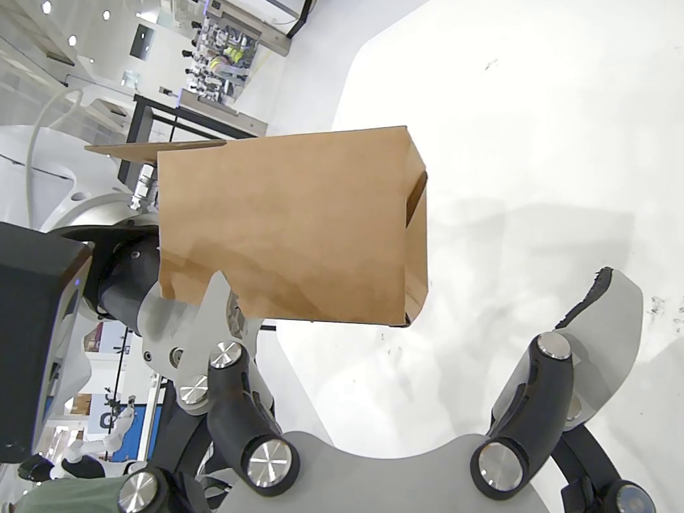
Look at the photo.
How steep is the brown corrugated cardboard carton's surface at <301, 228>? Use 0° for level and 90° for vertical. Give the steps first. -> Normal (right, down, forward): [-0.38, 0.11, -0.92]
Up: [-0.88, -0.18, -0.44]
Result: 44 deg
